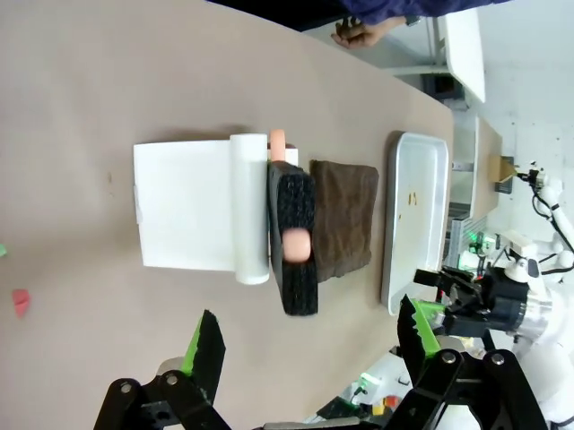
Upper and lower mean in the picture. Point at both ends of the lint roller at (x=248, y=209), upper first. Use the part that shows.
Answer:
(x=246, y=134) and (x=252, y=284)
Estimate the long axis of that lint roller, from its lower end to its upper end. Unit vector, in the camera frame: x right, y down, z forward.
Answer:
[-0.02, -0.98, -0.18]
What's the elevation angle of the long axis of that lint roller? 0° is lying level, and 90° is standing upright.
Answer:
1 degree
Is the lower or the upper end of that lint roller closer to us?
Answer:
upper
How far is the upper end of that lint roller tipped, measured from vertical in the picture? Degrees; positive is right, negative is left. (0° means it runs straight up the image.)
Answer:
-2
